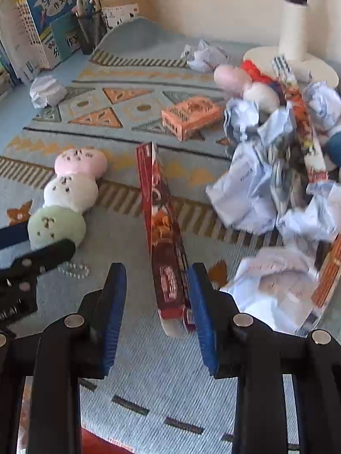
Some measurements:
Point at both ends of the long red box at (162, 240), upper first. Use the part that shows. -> (144, 143) and (181, 335)
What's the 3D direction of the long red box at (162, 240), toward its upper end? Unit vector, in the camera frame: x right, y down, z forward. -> x=-0.18, y=-0.83, z=0.53
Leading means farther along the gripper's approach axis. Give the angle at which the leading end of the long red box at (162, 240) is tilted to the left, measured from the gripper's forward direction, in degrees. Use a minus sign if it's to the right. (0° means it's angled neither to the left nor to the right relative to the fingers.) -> 11
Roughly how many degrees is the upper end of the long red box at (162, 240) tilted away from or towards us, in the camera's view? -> 35 degrees away from us
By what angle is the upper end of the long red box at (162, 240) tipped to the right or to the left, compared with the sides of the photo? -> 11 degrees to the left
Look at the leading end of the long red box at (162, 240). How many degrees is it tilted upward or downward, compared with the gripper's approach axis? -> 37 degrees upward
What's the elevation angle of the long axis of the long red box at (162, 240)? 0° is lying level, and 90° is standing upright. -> 2 degrees
